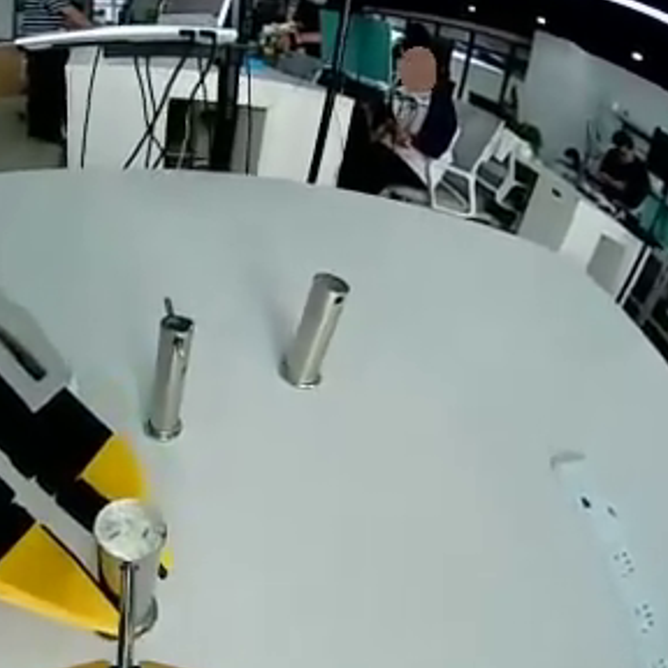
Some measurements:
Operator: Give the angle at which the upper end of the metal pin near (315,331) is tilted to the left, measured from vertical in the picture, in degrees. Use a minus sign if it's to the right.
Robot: -20
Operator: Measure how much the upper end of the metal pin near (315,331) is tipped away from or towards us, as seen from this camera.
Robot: 31° towards us
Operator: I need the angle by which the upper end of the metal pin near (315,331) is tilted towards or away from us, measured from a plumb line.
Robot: 1° away from us
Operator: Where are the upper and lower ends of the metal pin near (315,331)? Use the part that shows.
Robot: (334,275) and (294,385)
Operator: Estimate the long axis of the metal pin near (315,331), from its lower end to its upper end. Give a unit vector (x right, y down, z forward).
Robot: x=0.33, y=-0.80, z=-0.50
